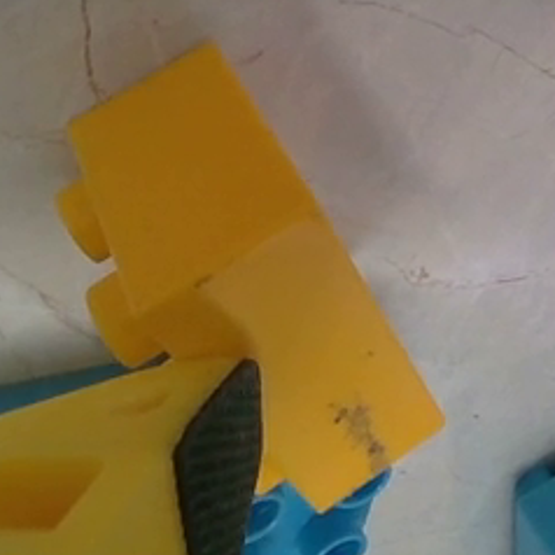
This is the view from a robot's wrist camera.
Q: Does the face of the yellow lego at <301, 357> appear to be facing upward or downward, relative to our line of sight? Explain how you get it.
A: Normal (right, down, forward): (0.38, 0.57, -0.73)
Result: Downward
